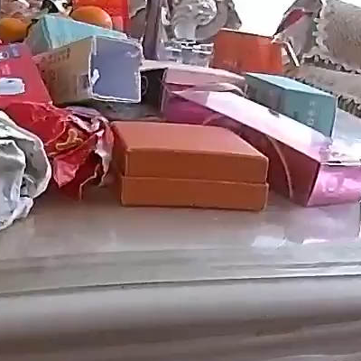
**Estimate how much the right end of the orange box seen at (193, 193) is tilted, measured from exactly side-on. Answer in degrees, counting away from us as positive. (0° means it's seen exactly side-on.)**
15

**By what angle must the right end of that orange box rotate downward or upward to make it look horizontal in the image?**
Turn it upward by 3°

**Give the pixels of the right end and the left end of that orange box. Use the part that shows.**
(267, 198) and (118, 191)

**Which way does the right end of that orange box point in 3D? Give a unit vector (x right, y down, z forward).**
(0.97, 0.02, 0.23)

